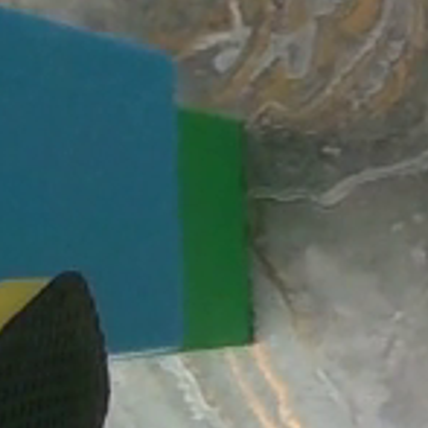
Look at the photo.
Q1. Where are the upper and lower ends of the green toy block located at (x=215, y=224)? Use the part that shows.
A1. (x=212, y=107) and (x=217, y=347)

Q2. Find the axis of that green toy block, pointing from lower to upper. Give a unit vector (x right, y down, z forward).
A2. (-0.05, -0.97, 0.23)

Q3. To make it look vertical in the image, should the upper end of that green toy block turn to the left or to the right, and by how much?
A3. turn it 1 degree right

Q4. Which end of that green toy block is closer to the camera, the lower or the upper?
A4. lower

